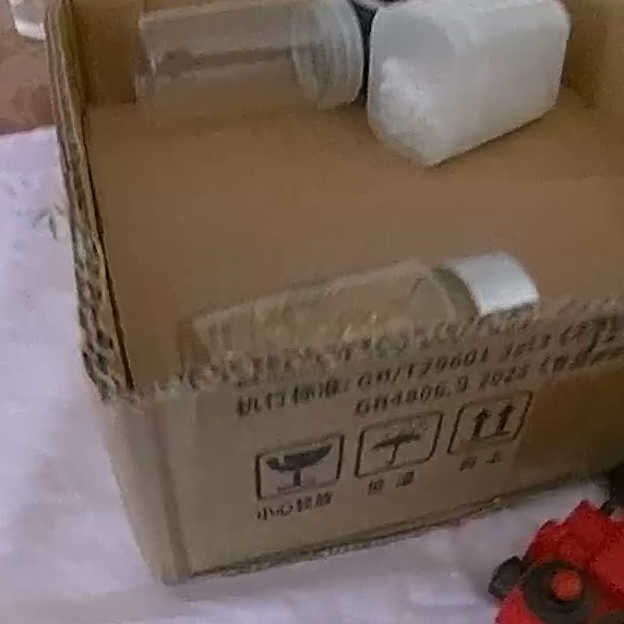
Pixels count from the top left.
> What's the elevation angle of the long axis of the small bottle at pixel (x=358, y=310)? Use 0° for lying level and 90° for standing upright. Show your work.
Ends: left (x=183, y=348); right (x=535, y=277)
Axis, right to left (right, down, forward): x=-0.94, y=0.20, z=-0.27
Up: x=0.05, y=-0.74, z=-0.67
Result: 1°.
